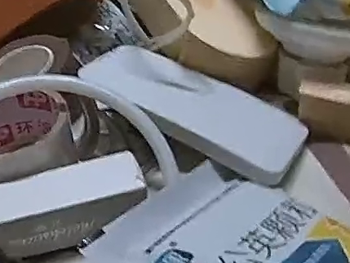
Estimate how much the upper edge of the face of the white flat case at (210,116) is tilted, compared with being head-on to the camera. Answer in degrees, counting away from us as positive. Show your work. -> Normal (right, down, forward): (0.16, -0.78, -0.61)
Result: 54
